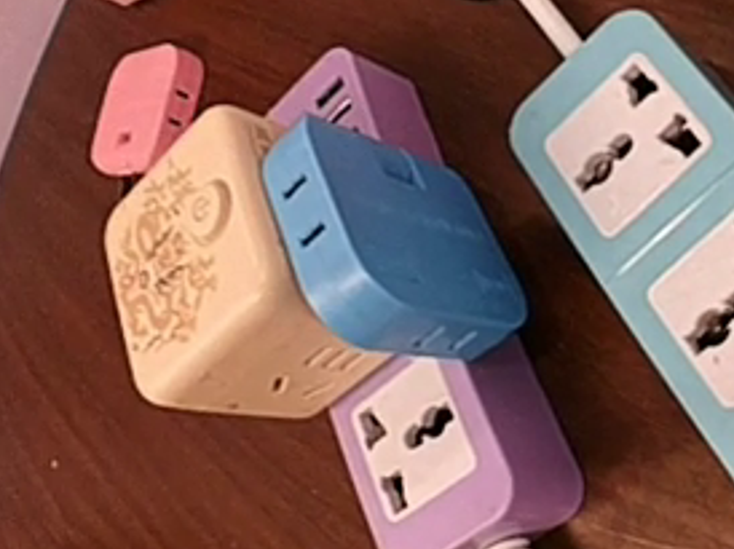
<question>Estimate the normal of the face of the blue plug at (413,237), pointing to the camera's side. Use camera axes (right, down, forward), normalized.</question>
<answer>[0.66, -0.56, -0.50]</answer>
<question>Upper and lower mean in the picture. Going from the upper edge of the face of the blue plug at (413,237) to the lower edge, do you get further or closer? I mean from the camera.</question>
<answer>closer</answer>
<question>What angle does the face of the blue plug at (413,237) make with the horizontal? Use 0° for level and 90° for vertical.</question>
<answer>89°</answer>
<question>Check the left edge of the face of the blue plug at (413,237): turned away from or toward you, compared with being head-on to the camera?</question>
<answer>toward me</answer>
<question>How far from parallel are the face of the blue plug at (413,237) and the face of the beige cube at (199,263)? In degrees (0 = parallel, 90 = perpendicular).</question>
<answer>88°</answer>
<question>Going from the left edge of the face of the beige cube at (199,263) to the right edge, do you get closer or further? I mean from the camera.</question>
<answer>closer</answer>
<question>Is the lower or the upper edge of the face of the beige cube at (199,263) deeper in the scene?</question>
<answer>the upper edge</answer>
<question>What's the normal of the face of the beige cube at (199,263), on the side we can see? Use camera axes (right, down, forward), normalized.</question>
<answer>[-0.65, -0.16, -0.74]</answer>
